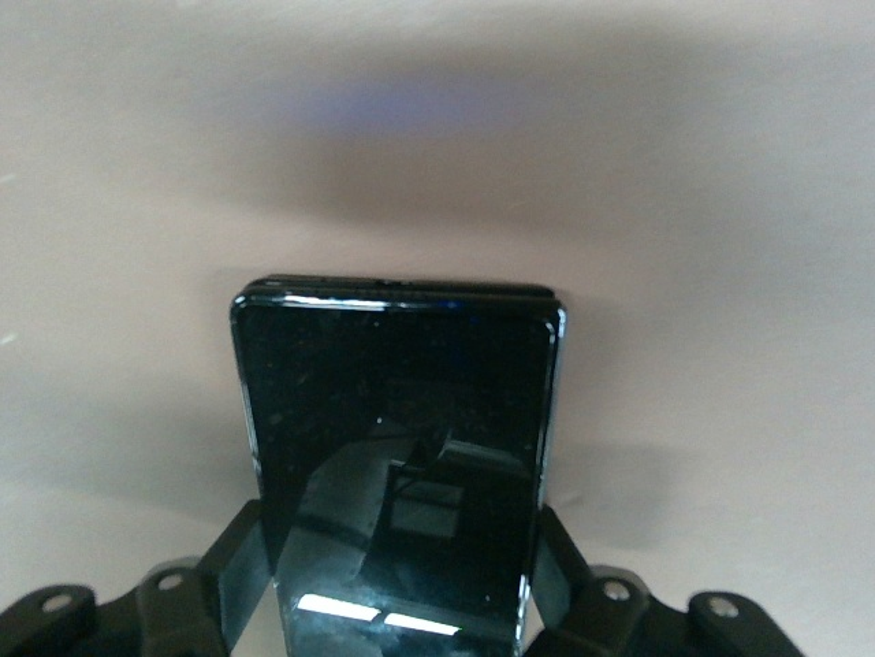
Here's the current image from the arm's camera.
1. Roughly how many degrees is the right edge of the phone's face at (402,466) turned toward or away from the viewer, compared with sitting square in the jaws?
toward the viewer by 6°
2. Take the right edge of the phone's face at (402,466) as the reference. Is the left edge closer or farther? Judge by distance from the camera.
farther
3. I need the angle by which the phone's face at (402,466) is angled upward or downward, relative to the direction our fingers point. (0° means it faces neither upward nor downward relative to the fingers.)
downward by 16°
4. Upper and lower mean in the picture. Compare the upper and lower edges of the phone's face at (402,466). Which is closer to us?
the upper edge
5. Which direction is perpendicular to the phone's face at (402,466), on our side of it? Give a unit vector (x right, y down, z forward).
[-0.09, 0.38, -0.92]
